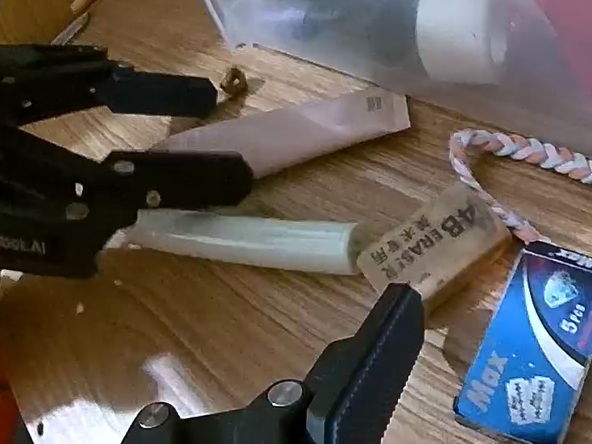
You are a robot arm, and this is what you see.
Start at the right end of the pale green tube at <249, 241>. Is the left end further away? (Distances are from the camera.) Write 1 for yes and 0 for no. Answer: 1
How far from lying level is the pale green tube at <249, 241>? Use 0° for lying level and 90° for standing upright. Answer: 1°
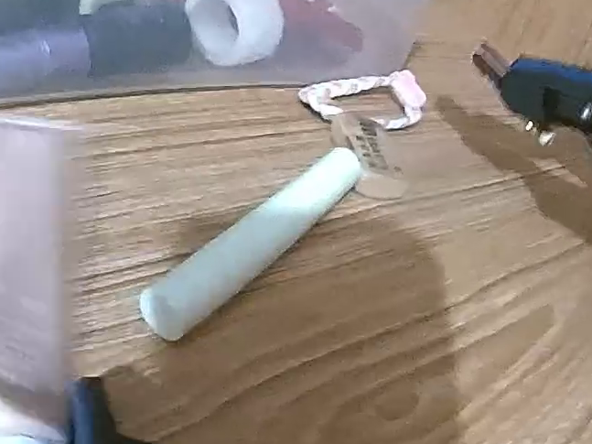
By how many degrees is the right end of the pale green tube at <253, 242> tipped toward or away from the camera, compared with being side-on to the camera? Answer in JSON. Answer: {"direction": "away", "degrees": 46}
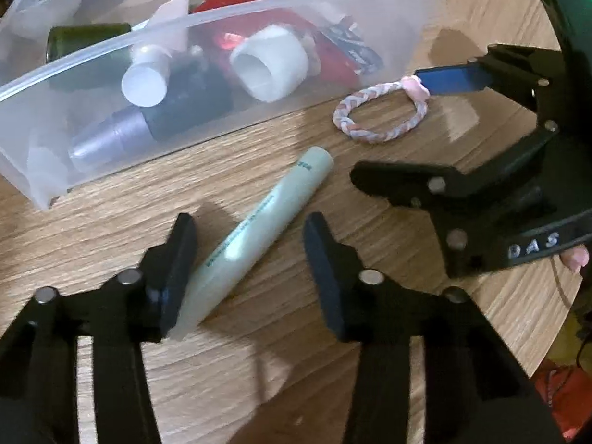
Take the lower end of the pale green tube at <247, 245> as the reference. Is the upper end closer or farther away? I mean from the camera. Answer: farther away
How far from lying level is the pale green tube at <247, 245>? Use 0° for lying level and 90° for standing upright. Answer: 2°
